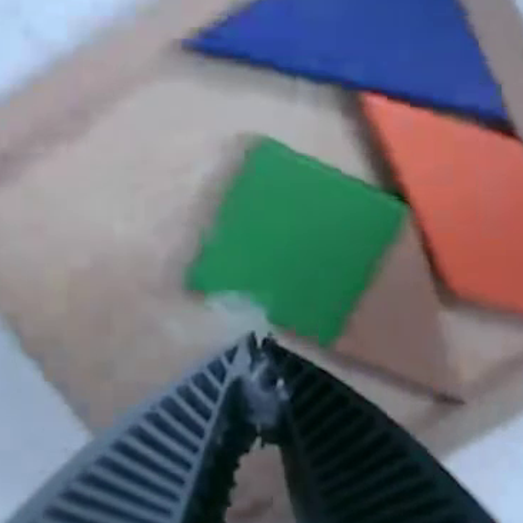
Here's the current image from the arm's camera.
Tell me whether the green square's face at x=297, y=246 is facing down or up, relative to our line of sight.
Down.
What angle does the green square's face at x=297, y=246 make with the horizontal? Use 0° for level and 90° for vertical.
2°.
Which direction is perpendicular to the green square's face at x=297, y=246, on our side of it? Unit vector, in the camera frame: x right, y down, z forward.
(-0.05, 0.29, -0.95)
